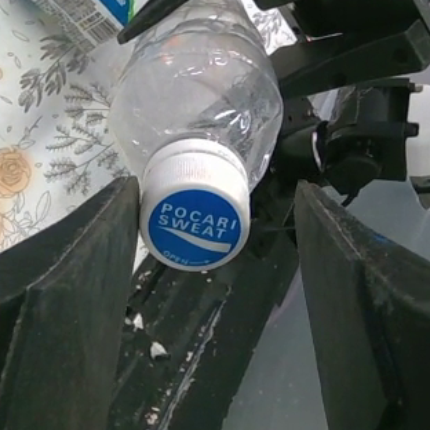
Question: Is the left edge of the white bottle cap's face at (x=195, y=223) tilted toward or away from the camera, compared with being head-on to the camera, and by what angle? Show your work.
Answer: Normal (right, down, forward): x=-0.01, y=0.53, z=-0.85
Result: Away by 3 deg

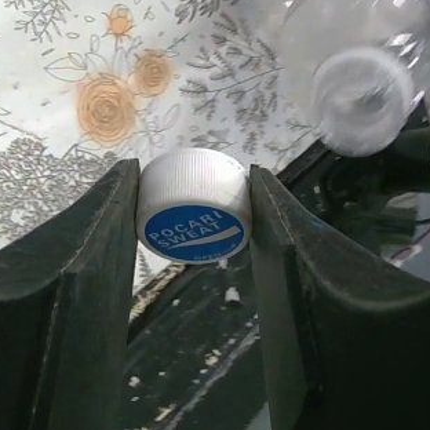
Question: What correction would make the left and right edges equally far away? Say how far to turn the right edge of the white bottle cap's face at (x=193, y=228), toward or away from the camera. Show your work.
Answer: Normal (right, down, forward): x=-0.01, y=0.78, z=-0.63
Result: Turn it away from the camera by 4 deg

